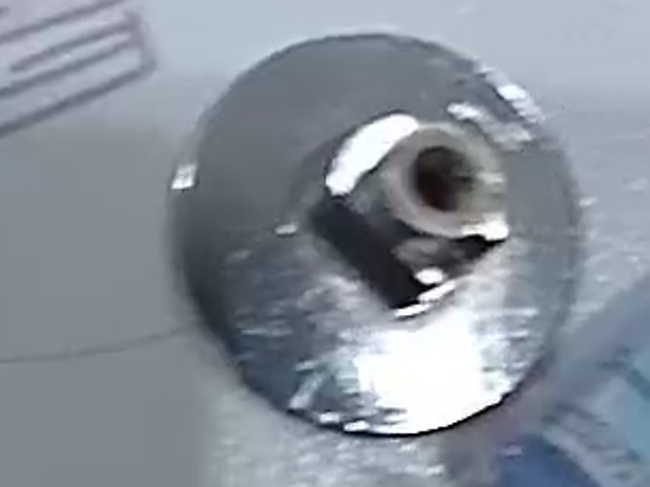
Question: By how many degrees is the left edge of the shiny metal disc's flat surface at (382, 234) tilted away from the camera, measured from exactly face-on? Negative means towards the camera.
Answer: -12

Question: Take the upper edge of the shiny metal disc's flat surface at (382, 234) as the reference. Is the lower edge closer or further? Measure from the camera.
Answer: Closer.

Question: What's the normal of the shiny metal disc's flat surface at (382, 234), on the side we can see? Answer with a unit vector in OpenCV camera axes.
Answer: (0.16, -0.16, -0.97)

